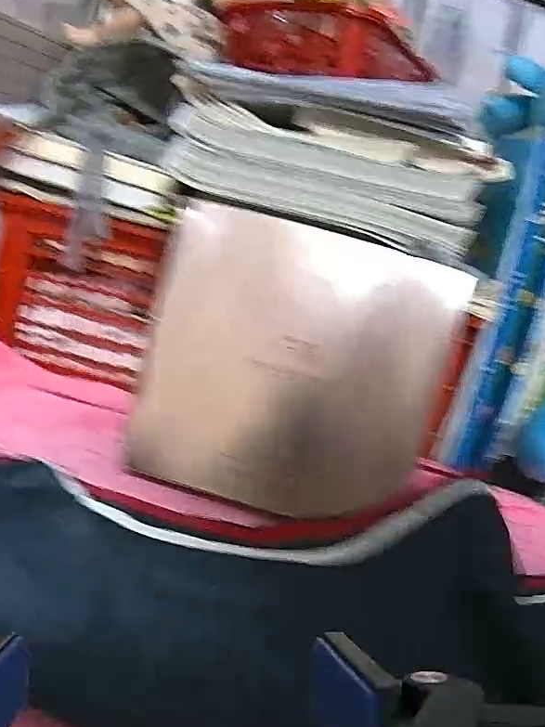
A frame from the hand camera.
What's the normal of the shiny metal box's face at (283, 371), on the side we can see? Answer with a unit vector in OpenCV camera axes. (-0.03, -0.03, -1.00)
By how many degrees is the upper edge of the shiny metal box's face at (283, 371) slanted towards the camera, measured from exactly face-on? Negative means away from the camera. -1
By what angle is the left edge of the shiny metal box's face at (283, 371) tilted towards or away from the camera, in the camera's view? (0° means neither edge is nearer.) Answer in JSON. {"direction": "away", "degrees": 1}
